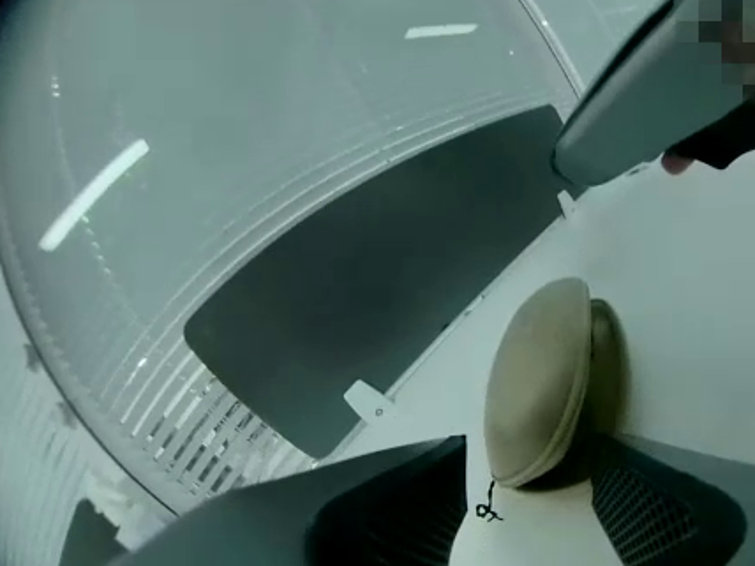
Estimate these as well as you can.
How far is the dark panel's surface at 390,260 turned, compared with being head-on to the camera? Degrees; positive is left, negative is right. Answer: -15
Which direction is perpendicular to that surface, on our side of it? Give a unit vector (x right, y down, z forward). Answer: (0.21, -0.08, -0.97)
